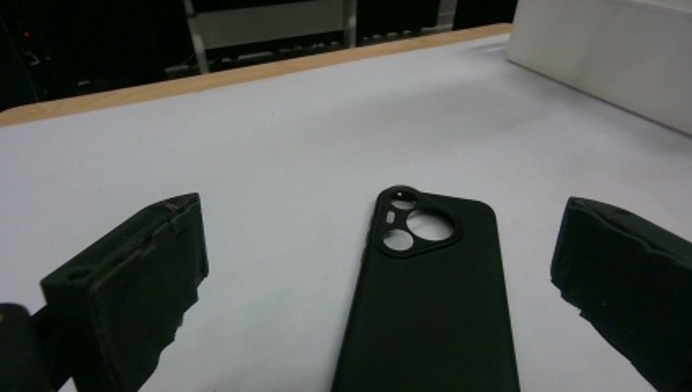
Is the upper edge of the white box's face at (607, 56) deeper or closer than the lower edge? closer
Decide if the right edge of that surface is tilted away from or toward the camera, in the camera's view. toward
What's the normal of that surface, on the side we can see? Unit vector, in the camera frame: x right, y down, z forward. x=-0.87, y=0.34, z=-0.35
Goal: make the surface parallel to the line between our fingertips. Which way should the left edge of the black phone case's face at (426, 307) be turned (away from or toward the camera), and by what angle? turn it 1° away from the camera
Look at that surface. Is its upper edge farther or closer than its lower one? farther
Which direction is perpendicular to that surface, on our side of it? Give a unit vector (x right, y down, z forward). x=0.02, y=-0.76, z=-0.65
